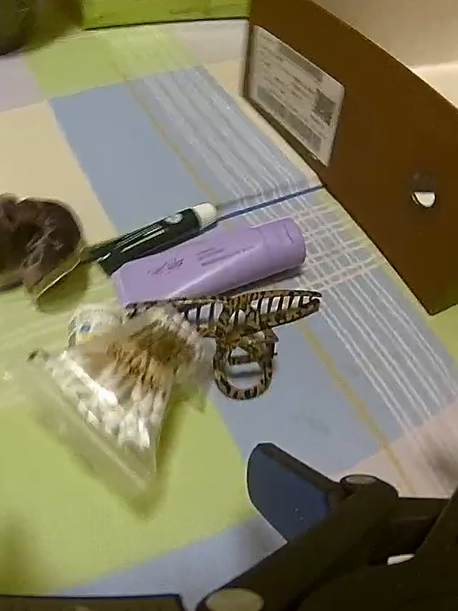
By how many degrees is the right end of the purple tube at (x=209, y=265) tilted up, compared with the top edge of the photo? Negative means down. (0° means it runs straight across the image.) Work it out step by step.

Ends: right (x=304, y=241); left (x=114, y=289)
Result: 14

